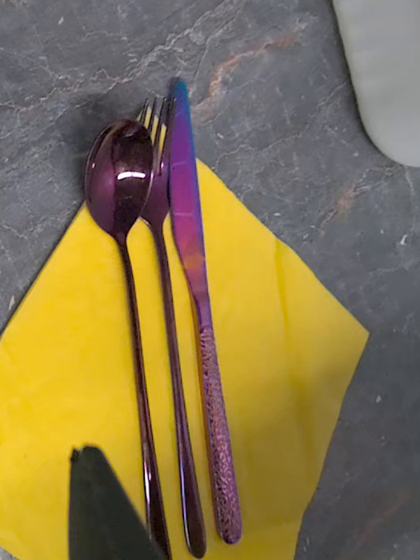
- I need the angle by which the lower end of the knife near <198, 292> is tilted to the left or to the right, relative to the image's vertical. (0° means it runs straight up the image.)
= Right by 8°.
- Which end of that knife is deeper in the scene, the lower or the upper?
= Lower.
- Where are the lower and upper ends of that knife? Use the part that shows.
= <232, 543> and <170, 80>
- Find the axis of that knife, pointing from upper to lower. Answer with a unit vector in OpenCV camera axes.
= (0.10, 0.98, 0.14)
